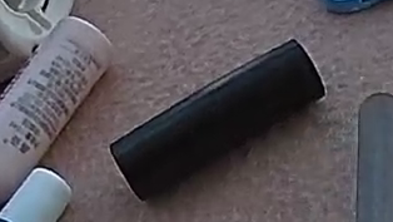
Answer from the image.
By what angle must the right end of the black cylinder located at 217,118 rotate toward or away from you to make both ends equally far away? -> turn it 2 degrees toward me
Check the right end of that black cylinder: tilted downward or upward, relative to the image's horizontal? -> upward
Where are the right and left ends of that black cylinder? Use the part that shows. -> 312,62 and 125,179
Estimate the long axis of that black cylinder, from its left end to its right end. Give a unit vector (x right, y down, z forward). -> x=0.85, y=-0.53, z=0.02
